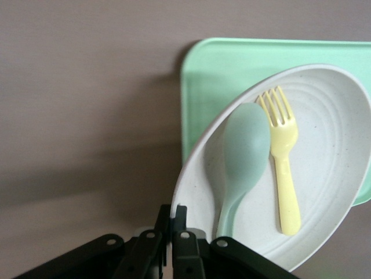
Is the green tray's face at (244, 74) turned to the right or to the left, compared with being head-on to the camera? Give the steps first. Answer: Normal (right, down, forward): x=0.36, y=0.30, z=-0.88
Result: To the right
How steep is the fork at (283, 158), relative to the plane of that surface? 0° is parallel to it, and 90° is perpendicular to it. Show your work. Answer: Ends: upper (277, 86); lower (289, 235)
Axis, lower to upper (right, down, forward): x=-0.26, y=-0.86, z=-0.43
Other normal: x=0.36, y=0.30, z=-0.88
Result: 2°
